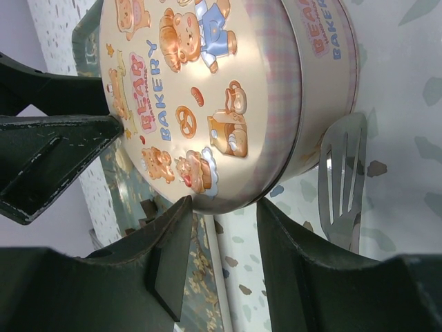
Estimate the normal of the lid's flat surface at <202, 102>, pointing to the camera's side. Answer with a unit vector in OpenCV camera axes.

(-0.65, 0.30, -0.70)

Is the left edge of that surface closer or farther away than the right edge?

farther away

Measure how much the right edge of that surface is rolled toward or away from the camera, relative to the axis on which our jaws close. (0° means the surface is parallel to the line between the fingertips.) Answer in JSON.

{"direction": "toward", "degrees": 39}

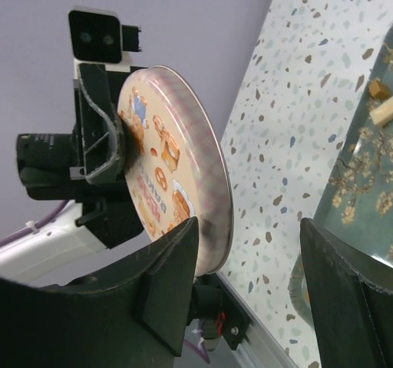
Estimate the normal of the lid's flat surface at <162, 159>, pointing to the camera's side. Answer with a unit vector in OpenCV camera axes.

(-0.86, 0.25, -0.45)

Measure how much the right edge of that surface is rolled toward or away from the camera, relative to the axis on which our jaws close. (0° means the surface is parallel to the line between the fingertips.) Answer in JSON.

{"direction": "toward", "degrees": 50}

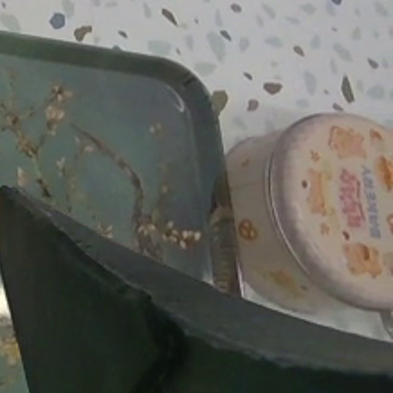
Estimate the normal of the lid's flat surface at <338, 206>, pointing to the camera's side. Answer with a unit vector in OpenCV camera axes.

(0.62, -0.20, -0.76)

